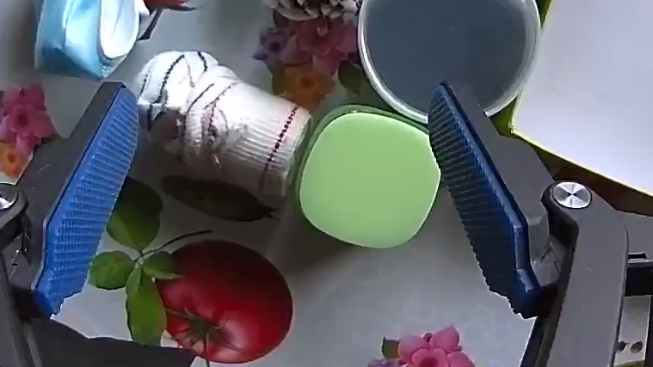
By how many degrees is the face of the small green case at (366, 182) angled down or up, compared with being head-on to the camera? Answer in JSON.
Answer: {"direction": "down", "degrees": 6}
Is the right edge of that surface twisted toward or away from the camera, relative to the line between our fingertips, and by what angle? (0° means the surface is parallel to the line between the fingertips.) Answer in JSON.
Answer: {"direction": "toward", "degrees": 8}
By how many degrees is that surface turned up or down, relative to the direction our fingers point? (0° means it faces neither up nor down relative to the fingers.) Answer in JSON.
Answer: {"direction": "up", "degrees": 34}
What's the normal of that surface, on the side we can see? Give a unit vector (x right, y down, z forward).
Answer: x=-0.05, y=0.10, z=-0.99
